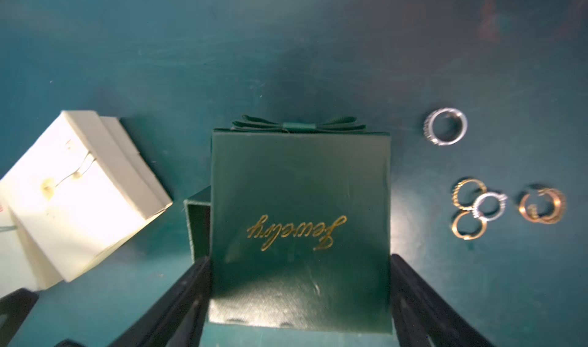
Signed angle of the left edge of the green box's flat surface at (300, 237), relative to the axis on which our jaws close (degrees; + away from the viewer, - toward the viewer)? 2
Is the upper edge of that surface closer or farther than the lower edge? Closer
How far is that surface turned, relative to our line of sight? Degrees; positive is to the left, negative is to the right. 0
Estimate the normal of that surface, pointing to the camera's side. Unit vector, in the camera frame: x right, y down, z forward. x=-0.03, y=0.08, z=-1.00
